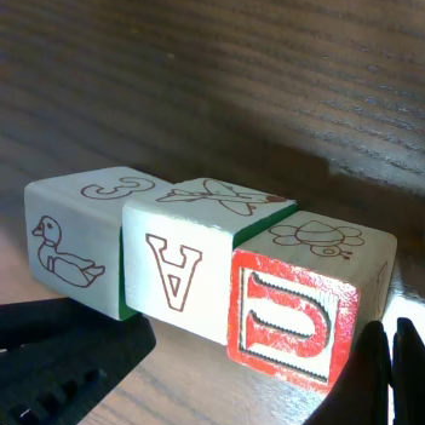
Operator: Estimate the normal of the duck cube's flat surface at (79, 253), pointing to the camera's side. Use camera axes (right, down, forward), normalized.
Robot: [-0.63, 0.20, -0.75]
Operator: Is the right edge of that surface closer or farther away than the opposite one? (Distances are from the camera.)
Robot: closer
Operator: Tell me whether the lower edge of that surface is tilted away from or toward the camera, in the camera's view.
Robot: away
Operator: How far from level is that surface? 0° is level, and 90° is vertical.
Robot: 4 degrees
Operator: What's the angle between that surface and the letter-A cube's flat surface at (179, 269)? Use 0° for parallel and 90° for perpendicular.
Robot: 1 degree
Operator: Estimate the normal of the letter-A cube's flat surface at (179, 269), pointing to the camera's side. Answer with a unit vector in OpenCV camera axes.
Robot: [-0.61, 0.20, -0.76]
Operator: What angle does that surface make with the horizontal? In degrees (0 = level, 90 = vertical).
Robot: 4 degrees
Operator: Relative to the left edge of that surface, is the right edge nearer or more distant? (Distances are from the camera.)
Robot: nearer
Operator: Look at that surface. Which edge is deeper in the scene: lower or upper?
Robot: lower
